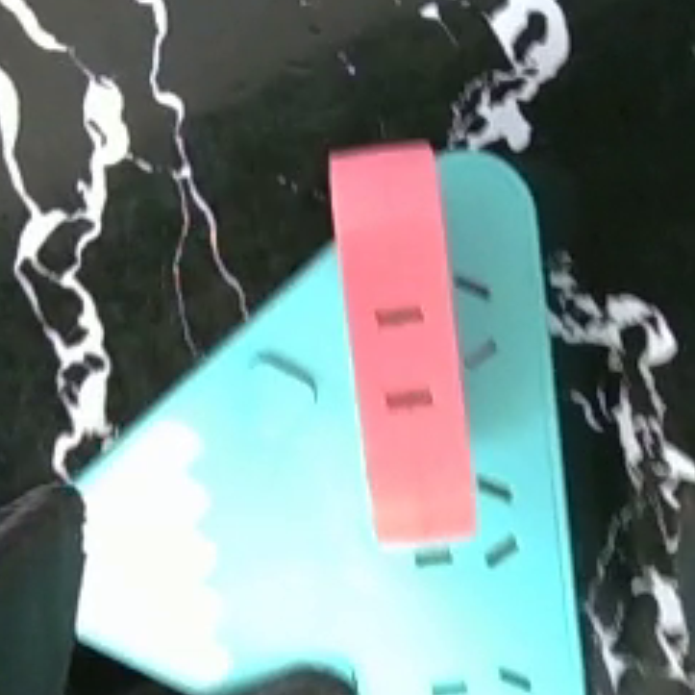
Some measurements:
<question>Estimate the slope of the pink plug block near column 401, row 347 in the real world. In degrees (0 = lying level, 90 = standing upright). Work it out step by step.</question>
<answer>Ends: upper column 381, row 147; lower column 422, row 545
Axis, lower to upper (right, down, forward): [-0.11, -0.99, -0.11]
Up: [-0.30, 0.14, -0.94]
Result: 1°.</answer>
